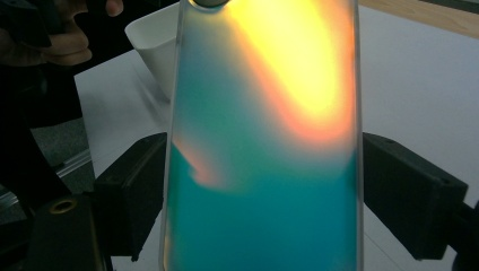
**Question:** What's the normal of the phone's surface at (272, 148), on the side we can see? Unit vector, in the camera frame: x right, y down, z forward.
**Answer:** (0.01, -0.08, -1.00)

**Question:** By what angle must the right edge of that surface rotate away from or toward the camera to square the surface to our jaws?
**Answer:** 0°

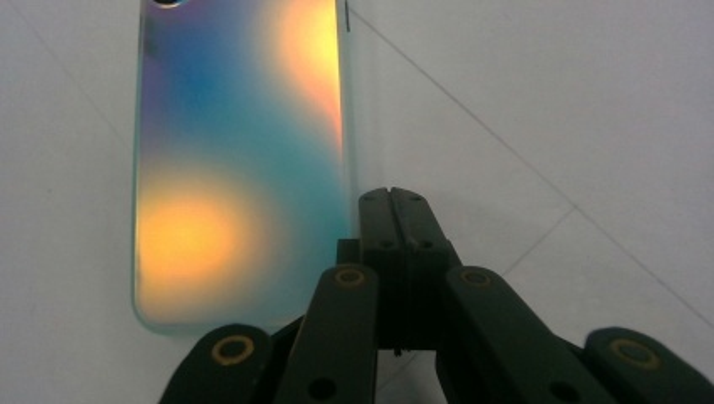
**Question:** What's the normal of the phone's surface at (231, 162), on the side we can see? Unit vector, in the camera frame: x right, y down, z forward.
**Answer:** (-0.16, -0.11, -0.98)

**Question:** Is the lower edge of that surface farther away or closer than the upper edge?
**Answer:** Closer

